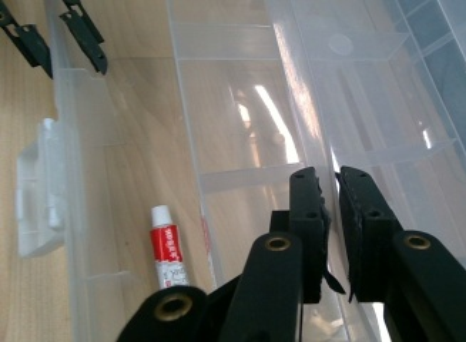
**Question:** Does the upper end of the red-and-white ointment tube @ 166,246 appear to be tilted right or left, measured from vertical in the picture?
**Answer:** left

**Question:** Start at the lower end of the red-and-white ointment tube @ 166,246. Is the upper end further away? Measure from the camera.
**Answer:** yes

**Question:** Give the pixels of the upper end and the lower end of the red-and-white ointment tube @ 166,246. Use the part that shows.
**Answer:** 159,206 and 173,288

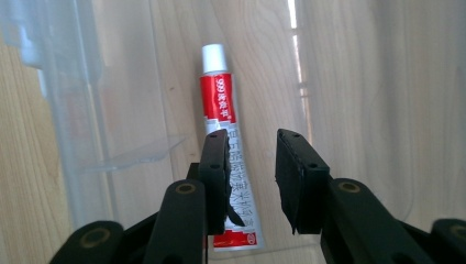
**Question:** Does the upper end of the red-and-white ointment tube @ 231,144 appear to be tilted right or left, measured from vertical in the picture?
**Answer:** left

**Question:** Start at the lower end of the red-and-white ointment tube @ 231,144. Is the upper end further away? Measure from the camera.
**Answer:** no

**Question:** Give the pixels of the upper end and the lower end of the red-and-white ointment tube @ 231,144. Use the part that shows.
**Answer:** 206,45 and 258,248

